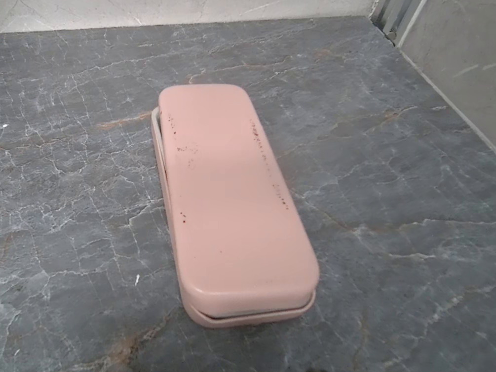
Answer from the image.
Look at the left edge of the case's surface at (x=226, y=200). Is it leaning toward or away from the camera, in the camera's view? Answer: Toward the camera
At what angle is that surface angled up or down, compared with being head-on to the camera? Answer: Up by 40 deg
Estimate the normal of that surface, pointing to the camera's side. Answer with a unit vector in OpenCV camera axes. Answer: x=0.20, y=-0.67, z=-0.72
